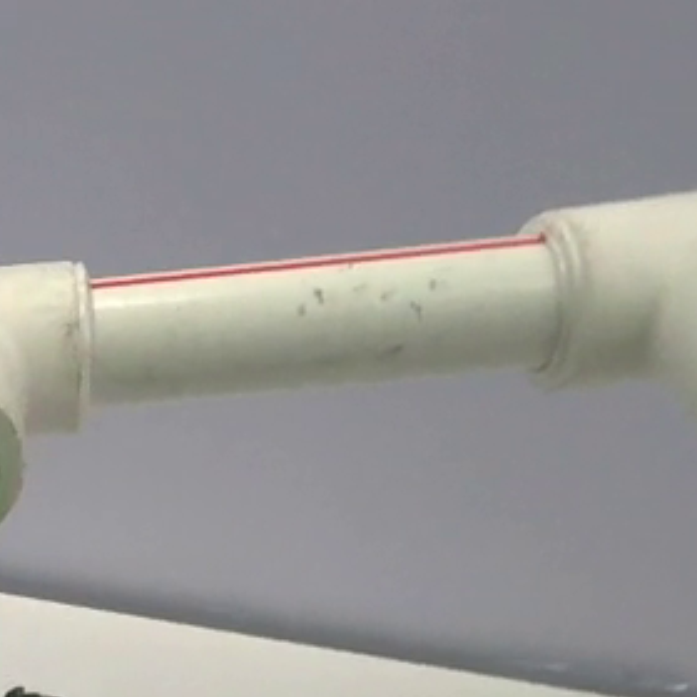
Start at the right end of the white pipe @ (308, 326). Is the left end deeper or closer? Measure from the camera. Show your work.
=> Ends: left (89, 351); right (558, 297)
Axis, right to left (right, down, forward): (-0.95, 0.08, -0.29)
Result: Closer
